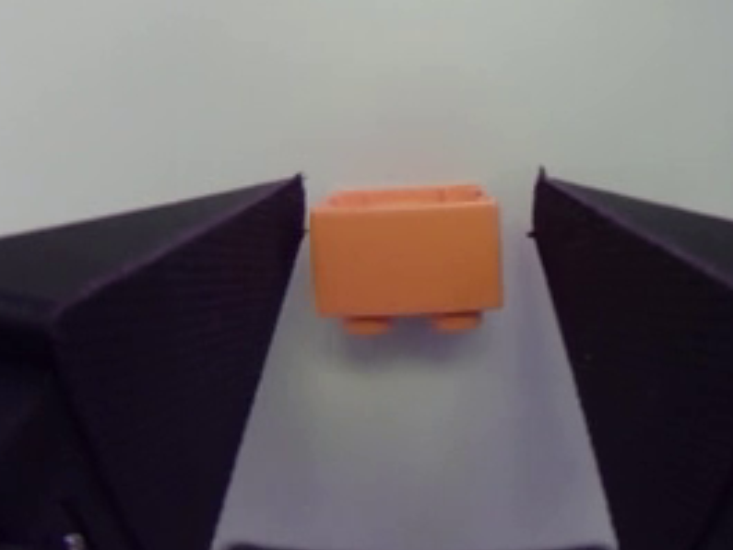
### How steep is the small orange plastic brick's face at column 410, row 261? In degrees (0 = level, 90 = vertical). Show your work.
Normal (right, down, forward): [-0.11, 0.25, -0.96]
Up: [-0.08, 0.24, -0.97]
Result: 2°

